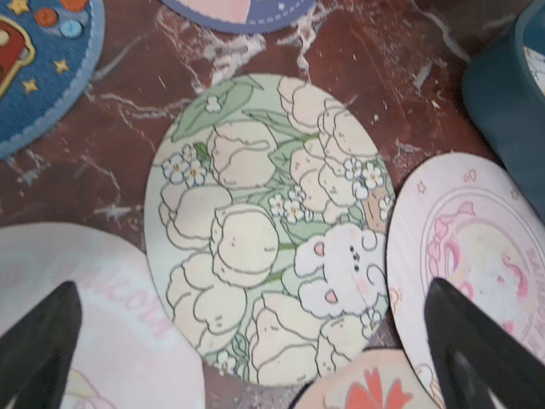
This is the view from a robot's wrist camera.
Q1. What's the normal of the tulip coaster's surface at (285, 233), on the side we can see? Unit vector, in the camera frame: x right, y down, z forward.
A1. (0.35, -0.09, -0.93)

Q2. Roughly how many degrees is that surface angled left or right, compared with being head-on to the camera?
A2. 22 deg right

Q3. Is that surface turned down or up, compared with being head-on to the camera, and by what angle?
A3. 2 deg up

